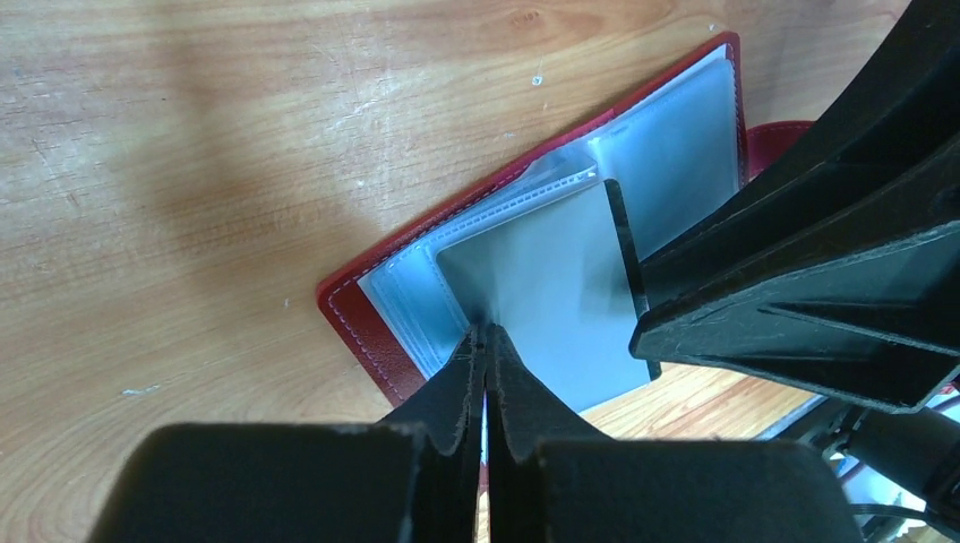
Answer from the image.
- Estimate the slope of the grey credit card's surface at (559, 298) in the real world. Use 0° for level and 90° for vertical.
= 13 degrees
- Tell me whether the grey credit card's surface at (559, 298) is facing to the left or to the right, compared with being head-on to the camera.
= To the right
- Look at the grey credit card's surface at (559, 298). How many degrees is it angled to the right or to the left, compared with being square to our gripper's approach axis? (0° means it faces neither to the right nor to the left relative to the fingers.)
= To the right by 20 degrees
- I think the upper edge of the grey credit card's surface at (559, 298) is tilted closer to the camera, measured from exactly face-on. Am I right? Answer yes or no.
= Yes
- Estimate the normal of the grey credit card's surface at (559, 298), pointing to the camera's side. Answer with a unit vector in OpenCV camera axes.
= x=0.29, y=0.35, z=-0.89
